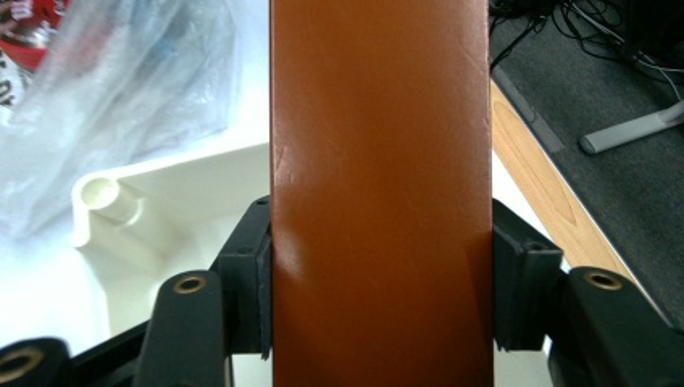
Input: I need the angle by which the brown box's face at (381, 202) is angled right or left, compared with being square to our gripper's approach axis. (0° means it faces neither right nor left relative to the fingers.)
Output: 0°
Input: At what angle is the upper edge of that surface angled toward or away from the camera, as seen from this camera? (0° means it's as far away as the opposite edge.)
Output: 1° toward the camera
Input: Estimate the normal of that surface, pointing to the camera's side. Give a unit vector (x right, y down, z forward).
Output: x=0.01, y=0.00, z=-1.00
